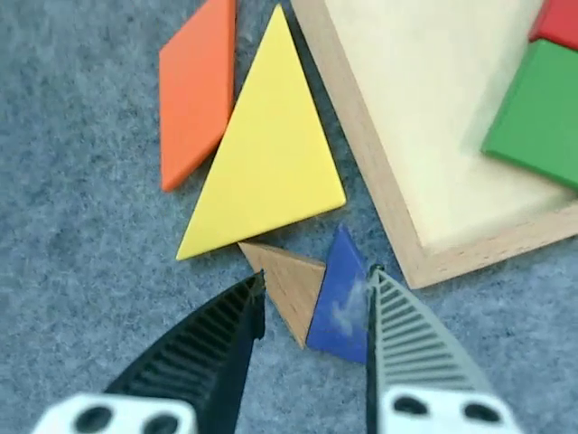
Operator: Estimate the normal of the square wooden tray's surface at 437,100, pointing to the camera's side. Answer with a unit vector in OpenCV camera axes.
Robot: x=-0.17, y=0.19, z=-0.97
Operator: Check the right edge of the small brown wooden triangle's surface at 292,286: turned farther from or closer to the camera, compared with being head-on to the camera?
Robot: Closer.
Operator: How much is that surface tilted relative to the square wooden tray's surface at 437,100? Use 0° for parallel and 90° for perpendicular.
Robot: 2 degrees.
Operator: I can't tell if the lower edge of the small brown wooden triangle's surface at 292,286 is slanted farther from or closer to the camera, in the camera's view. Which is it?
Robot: Farther.
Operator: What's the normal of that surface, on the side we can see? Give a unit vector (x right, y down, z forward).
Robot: x=-0.19, y=0.17, z=-0.97
